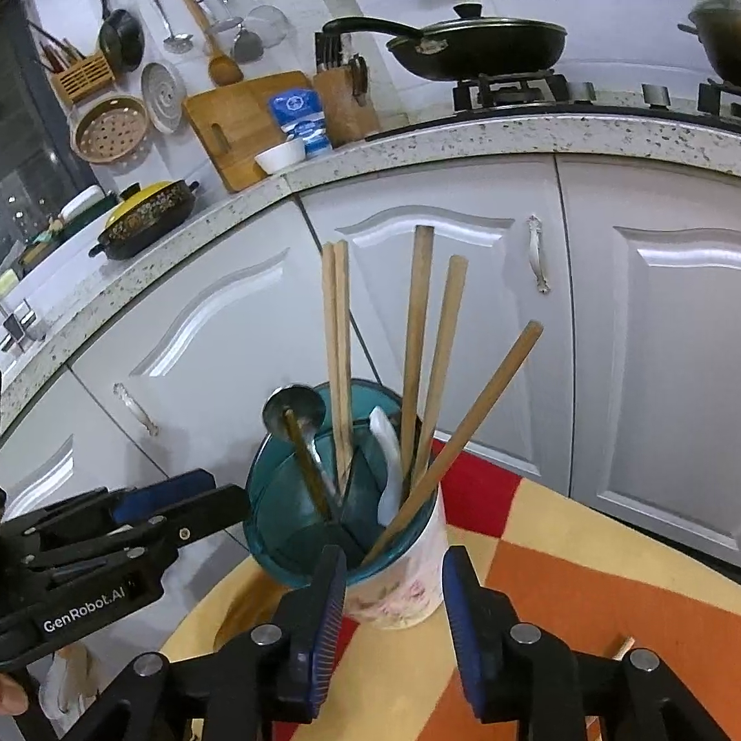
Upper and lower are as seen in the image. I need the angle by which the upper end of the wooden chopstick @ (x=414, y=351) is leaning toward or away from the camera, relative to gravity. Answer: Away from the camera by 12 degrees.
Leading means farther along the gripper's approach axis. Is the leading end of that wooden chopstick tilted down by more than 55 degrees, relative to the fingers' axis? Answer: Yes.
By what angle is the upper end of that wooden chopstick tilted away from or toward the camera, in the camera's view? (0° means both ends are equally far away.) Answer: Toward the camera by 20 degrees.
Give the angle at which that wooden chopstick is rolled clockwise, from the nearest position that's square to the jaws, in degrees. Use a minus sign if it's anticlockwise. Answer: 3
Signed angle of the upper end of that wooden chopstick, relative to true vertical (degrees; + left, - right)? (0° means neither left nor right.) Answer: -23
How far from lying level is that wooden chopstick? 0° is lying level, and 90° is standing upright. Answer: 64 degrees.
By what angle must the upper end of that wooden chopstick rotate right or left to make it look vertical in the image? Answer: Turn it left by 5 degrees.
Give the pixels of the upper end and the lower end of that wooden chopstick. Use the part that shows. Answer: (x=423, y=225) and (x=403, y=477)
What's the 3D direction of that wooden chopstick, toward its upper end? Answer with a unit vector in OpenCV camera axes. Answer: [0.03, -0.93, -0.35]
